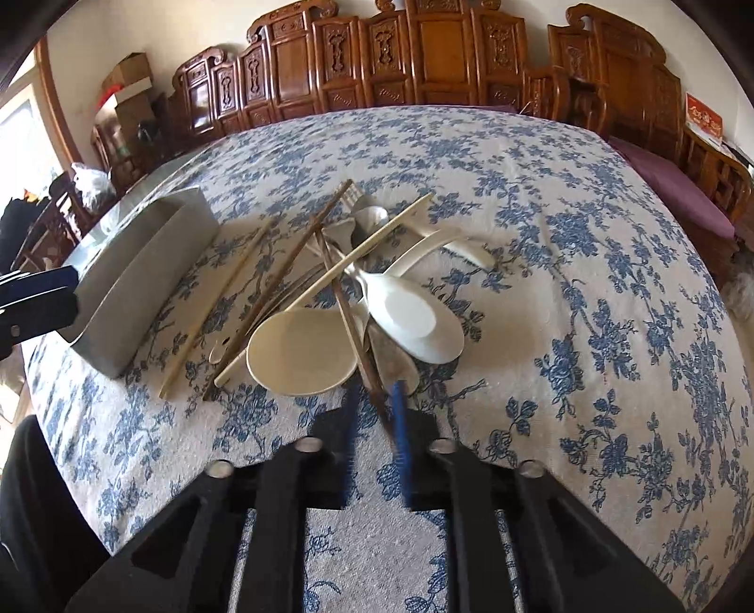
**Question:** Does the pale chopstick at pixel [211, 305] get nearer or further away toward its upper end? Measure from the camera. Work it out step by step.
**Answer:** Ends: upper [273, 218]; lower [160, 398]
Axis, lower to upper (right, down, forward): [0.27, -0.78, 0.57]
Result: Further away

